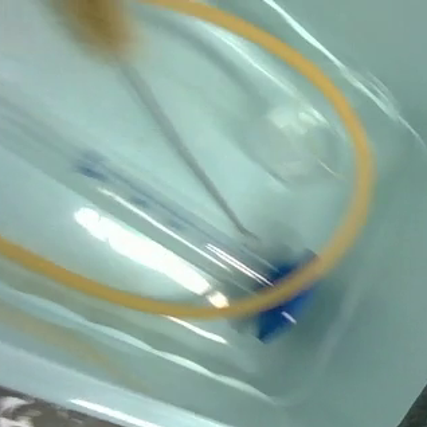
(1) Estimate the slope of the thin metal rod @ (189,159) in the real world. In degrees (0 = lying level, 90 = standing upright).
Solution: 1°.
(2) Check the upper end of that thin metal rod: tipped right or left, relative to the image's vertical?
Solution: Left.
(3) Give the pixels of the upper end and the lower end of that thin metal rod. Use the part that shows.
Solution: (122,65) and (248,240)
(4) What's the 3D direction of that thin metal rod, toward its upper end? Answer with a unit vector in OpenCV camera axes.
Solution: (-0.55, -0.83, -0.12)
